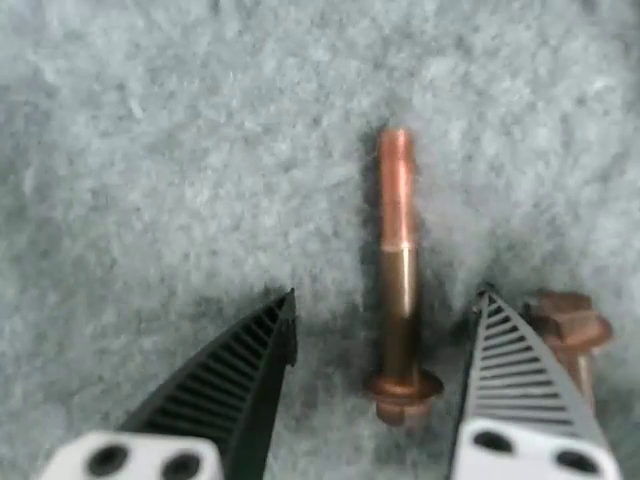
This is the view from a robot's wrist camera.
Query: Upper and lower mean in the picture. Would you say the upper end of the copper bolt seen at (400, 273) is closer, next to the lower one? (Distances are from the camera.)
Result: Yes
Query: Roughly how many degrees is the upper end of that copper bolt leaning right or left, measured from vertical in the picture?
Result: Left by 1°
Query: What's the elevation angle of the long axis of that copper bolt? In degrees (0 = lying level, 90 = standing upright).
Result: 3°
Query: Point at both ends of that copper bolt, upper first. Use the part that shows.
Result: (397, 129) and (404, 425)
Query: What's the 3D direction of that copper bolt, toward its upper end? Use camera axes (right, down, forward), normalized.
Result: [-0.05, -0.99, -0.13]
